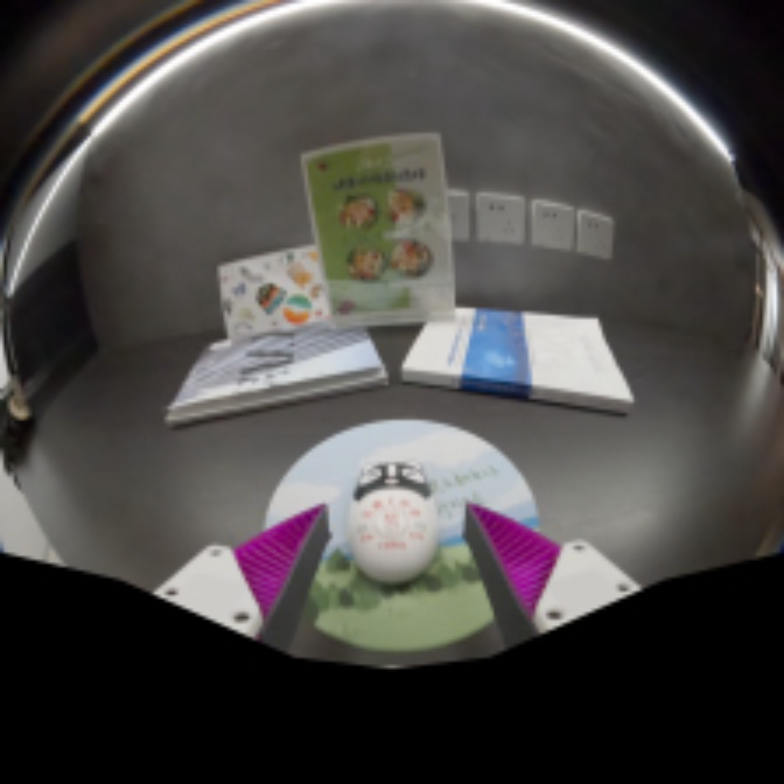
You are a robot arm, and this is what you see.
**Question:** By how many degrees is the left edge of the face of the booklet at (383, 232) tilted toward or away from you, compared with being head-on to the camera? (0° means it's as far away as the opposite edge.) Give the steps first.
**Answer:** Normal (right, down, forward): [-0.10, 0.57, -0.81]
Result: 7° away.

